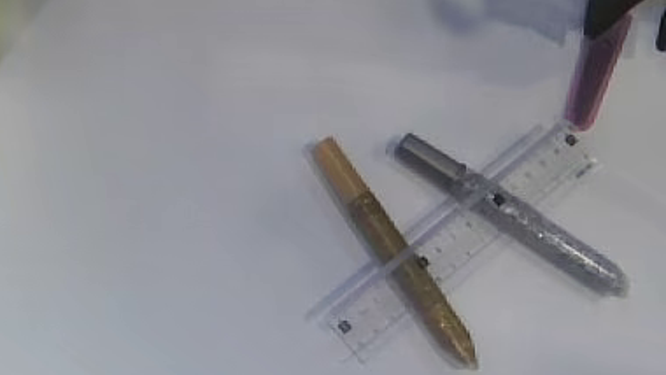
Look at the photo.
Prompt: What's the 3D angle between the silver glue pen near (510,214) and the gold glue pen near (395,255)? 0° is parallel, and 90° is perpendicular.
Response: 23 degrees

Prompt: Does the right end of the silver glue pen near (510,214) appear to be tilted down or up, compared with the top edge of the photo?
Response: down

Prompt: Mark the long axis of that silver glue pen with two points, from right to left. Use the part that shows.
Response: (626,293) and (400,141)

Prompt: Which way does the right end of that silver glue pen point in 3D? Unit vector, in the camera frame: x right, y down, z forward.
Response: [0.82, 0.57, 0.05]

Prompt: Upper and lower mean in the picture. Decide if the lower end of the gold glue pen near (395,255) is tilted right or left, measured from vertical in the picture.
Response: right

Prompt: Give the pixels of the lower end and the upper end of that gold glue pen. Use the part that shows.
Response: (474,369) and (319,143)

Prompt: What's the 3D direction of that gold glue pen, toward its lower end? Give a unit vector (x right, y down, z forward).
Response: [0.56, 0.81, -0.15]

